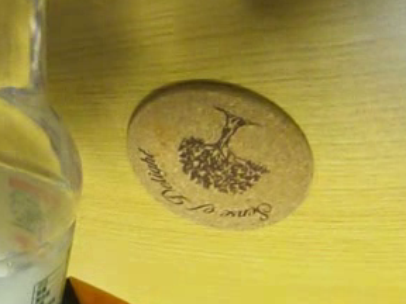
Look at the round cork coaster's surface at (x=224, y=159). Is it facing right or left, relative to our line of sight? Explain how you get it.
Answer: Normal (right, down, forward): x=-0.28, y=0.64, z=-0.72
Result: Left
